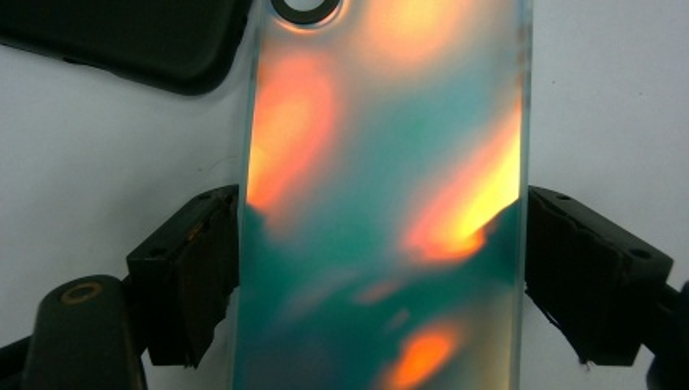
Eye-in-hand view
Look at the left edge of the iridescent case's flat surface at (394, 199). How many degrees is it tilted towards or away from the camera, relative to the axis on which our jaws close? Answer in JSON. {"direction": "away", "degrees": 1}
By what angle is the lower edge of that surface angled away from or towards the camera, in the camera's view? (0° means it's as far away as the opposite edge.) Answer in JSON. {"direction": "towards", "degrees": 4}
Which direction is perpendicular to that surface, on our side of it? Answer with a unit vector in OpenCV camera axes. (-0.02, -0.07, -1.00)
